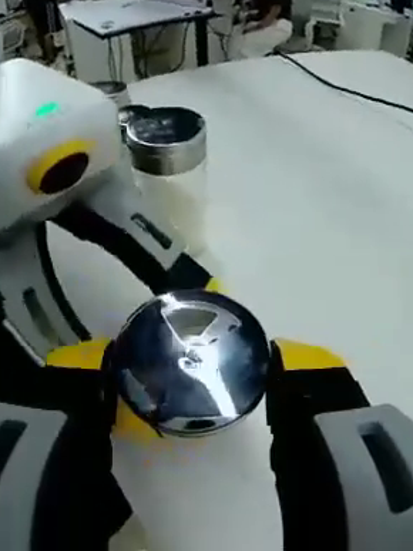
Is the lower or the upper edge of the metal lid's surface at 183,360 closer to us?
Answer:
lower
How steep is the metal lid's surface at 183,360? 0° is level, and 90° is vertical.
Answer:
8°
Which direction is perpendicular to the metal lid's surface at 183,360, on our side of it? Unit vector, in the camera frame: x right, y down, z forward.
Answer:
x=0.04, y=-0.43, z=-0.90
